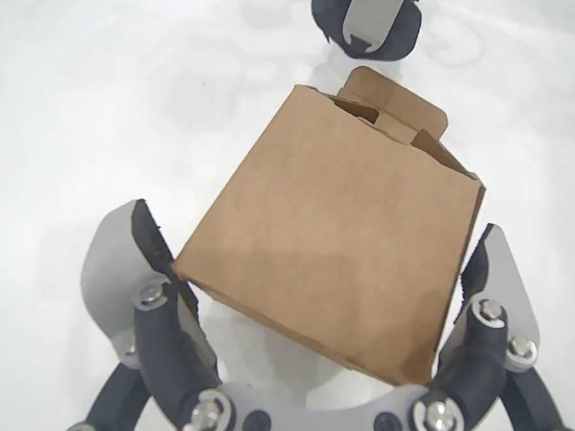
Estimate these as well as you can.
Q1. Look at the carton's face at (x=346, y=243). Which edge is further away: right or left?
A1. right

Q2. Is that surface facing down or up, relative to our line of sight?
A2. up

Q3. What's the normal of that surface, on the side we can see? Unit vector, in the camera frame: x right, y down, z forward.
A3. x=0.10, y=-0.36, z=-0.93

